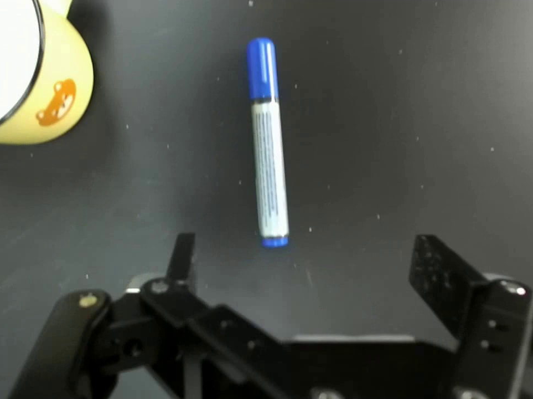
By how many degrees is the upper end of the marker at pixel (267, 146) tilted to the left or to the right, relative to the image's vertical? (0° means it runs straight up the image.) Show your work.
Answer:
Ends: upper (257, 38); lower (276, 247)
Result: left by 5 deg
